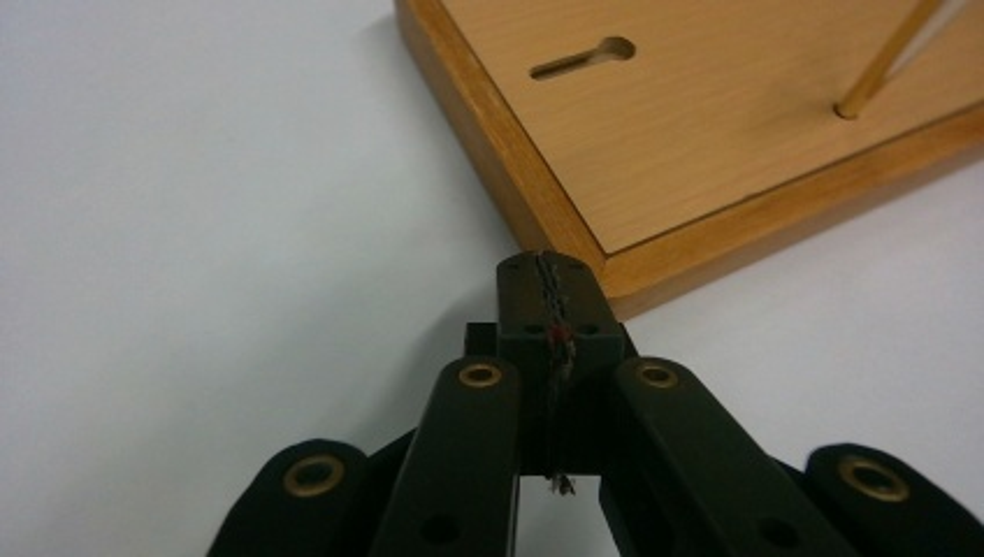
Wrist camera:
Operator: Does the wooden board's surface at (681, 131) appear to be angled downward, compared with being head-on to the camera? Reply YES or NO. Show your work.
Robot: Normal (right, down, forward): [0.03, -0.42, -0.91]
Result: NO
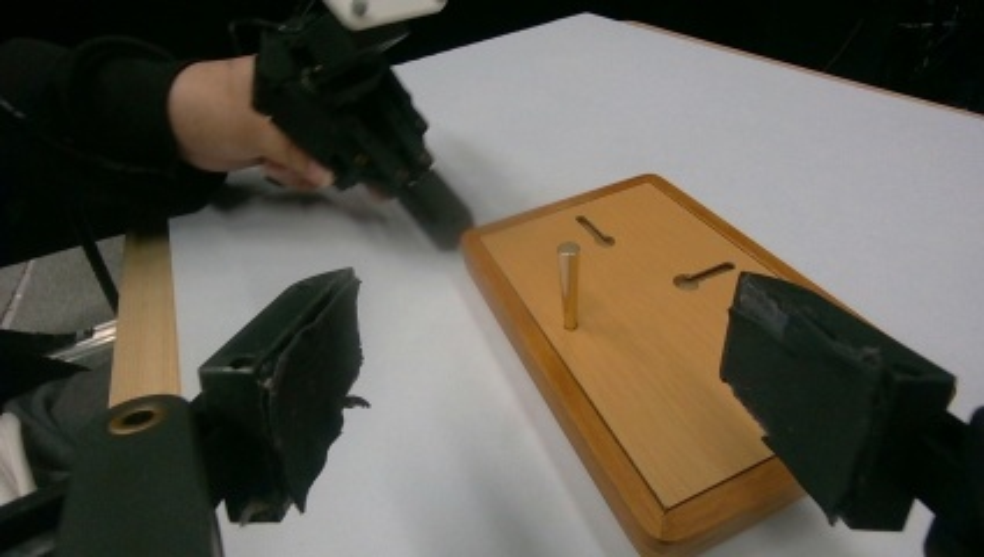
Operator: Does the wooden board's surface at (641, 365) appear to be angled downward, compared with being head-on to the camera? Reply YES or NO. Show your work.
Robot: Normal (right, down, forward): [-0.09, -0.76, -0.64]
Result: NO
